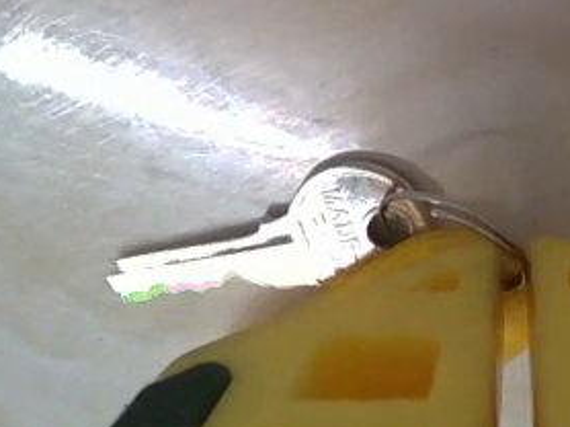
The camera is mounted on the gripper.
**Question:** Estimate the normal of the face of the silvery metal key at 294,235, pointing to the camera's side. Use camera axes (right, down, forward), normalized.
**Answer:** x=-0.30, y=0.55, z=-0.78

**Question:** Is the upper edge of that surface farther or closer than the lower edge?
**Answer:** closer

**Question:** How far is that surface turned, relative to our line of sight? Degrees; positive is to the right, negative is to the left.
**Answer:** -21

